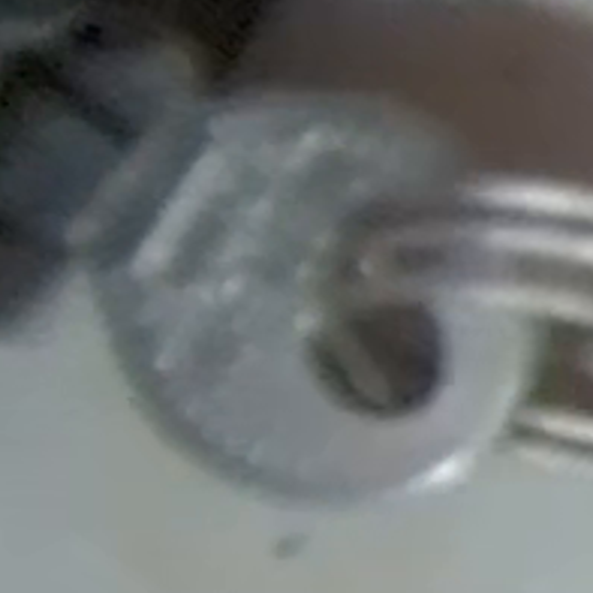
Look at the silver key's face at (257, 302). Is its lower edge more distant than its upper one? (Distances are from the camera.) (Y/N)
Y
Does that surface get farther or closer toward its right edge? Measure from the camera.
Closer
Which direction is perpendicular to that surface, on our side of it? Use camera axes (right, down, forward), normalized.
(-0.61, 0.22, -0.76)
